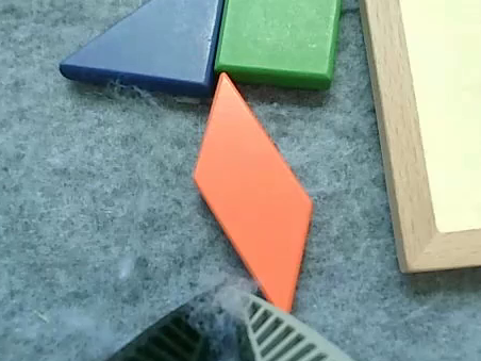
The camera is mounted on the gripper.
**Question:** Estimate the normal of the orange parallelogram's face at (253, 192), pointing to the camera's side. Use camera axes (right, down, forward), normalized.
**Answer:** (-0.07, -0.24, -0.97)

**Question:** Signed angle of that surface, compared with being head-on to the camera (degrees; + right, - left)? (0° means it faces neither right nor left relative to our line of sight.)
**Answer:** -3

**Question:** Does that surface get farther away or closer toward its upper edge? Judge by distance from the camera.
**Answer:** farther away

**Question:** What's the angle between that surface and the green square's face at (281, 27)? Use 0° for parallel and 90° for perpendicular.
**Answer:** 0°

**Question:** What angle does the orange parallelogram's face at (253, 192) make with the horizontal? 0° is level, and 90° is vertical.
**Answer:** 2°

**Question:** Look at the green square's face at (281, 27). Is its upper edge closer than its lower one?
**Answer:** no

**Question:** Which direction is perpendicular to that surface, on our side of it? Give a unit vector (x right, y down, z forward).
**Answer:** (-0.07, -0.24, -0.97)

